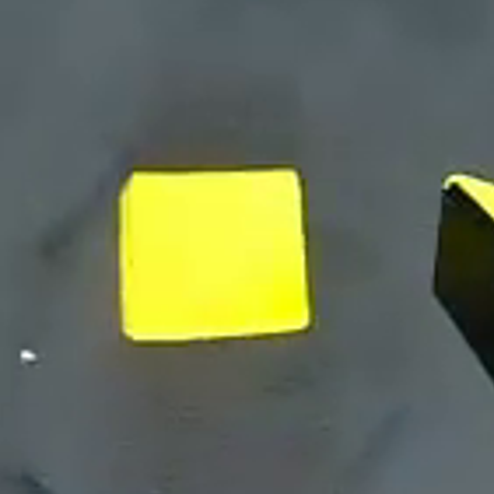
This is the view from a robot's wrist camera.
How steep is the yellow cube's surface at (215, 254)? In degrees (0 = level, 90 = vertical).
1°

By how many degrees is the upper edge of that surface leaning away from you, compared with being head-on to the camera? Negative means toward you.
4

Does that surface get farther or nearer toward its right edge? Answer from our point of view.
farther

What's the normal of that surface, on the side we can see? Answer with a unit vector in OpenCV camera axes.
(0.21, -0.08, -0.97)

